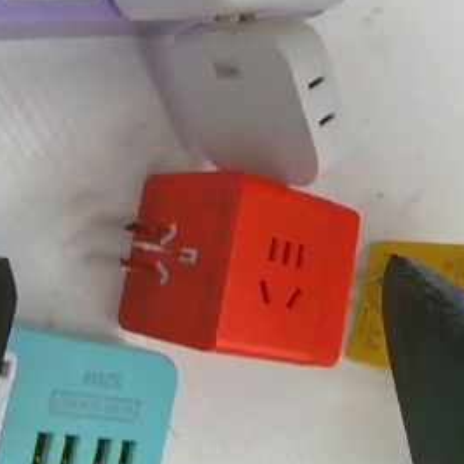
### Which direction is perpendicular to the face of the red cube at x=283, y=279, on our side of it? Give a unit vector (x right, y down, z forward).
x=0.60, y=0.11, z=-0.79

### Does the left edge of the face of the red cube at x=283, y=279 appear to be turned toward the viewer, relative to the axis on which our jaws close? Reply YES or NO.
YES

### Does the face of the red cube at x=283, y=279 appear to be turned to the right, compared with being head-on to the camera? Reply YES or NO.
YES

